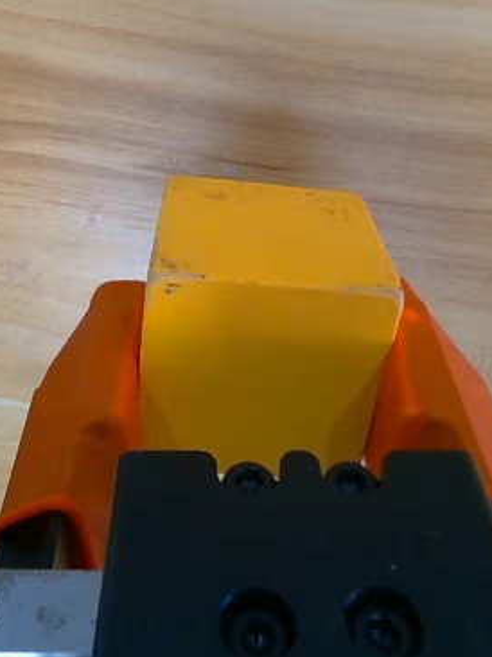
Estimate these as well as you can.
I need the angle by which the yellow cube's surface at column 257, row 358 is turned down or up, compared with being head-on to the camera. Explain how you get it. Normal (right, down, forward): (0.03, 0.53, -0.85)
Result: down by 35 degrees
